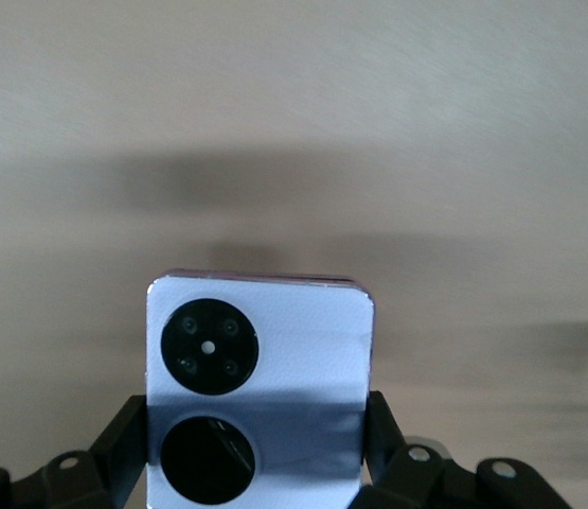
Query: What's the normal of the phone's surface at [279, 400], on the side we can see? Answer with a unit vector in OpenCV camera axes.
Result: x=0.05, y=0.08, z=-1.00
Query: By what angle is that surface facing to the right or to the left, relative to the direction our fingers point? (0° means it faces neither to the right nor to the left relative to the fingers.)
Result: 1° to the right.
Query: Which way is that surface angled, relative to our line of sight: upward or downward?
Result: Downward.
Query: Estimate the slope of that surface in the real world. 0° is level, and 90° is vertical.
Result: 13°.
